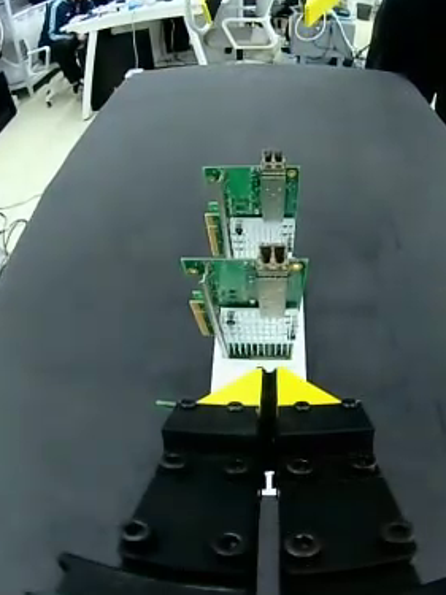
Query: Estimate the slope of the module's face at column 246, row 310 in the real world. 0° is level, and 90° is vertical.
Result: 86°
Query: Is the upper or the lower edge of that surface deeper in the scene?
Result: The lower edge
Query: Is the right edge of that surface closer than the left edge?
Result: Yes
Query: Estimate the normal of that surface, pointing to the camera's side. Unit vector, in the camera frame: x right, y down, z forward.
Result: x=-0.12, y=0.83, z=-0.55
